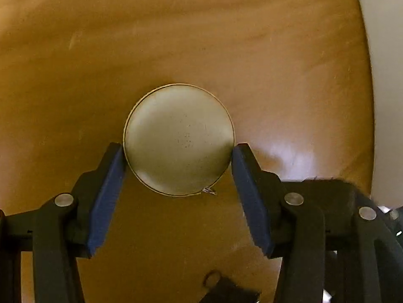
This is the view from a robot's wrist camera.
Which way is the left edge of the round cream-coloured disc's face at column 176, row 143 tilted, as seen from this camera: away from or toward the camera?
toward
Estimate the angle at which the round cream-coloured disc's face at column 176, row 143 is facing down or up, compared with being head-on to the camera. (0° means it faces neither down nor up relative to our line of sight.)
8° down
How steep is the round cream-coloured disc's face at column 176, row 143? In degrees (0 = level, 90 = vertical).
11°
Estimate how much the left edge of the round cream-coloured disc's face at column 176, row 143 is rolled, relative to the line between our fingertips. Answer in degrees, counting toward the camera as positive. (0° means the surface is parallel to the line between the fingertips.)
11
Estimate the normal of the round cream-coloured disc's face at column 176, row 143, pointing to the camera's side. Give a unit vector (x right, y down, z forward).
[0.30, 0.17, -0.94]
